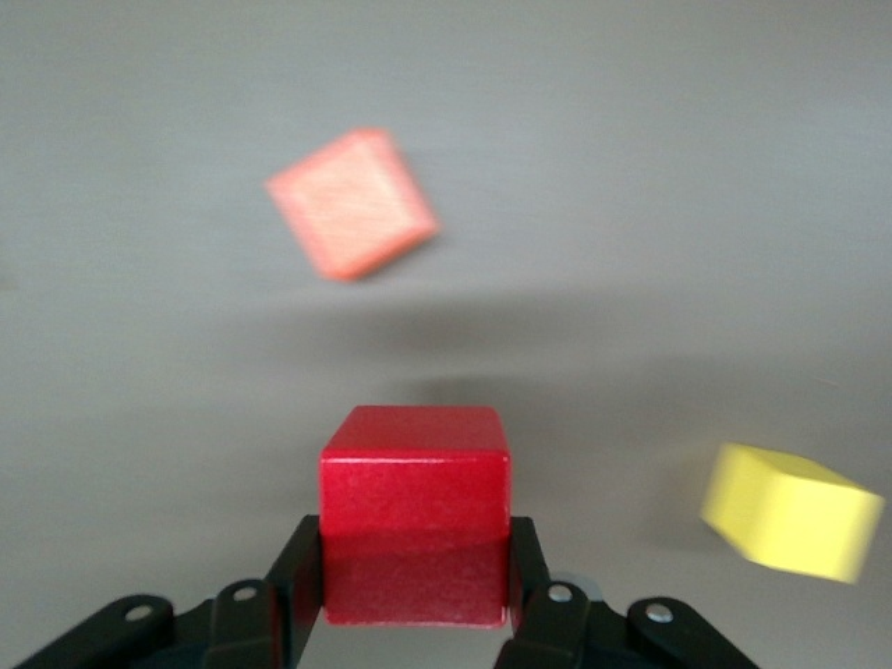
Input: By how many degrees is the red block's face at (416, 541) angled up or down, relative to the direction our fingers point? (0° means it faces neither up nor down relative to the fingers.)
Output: 0°
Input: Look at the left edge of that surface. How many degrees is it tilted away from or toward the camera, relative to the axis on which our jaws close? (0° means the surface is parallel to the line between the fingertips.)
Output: Away by 2°
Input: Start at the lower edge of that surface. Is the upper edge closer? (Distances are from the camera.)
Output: Yes
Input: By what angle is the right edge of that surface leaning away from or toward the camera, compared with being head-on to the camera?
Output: Toward by 6°
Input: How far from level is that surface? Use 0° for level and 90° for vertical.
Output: 8°
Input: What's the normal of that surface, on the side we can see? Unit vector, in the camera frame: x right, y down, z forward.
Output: [-0.04, 0.08, -1.00]
